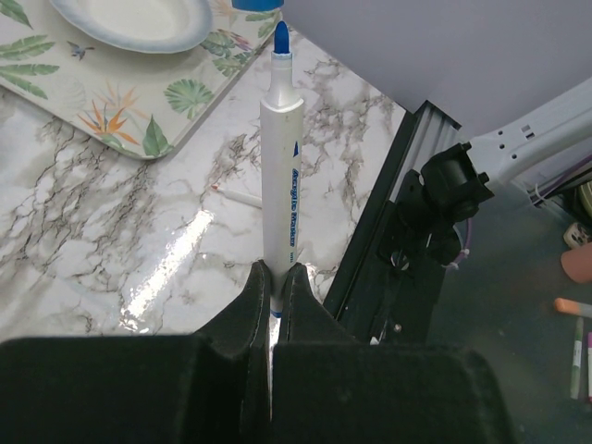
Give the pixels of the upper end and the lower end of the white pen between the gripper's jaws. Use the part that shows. [282, 21] and [280, 312]
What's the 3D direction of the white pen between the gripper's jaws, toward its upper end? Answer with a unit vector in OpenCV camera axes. x=0.03, y=-0.77, z=-0.64
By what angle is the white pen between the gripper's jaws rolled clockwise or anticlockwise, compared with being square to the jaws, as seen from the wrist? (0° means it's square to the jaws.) Clockwise by 2 deg.
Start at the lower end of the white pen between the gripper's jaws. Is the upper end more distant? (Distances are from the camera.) No.
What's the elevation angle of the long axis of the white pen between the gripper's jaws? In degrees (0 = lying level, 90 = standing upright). 60 deg.
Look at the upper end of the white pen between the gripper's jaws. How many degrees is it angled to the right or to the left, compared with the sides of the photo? 0 deg.
